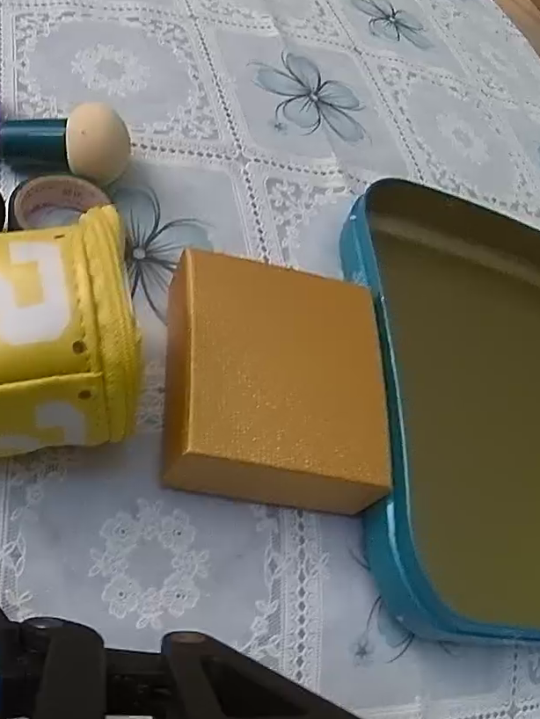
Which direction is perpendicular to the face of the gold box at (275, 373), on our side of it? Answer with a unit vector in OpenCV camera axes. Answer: (0.35, -0.44, -0.83)
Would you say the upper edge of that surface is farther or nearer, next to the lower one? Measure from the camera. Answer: farther
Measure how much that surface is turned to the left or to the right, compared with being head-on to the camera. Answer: 23° right
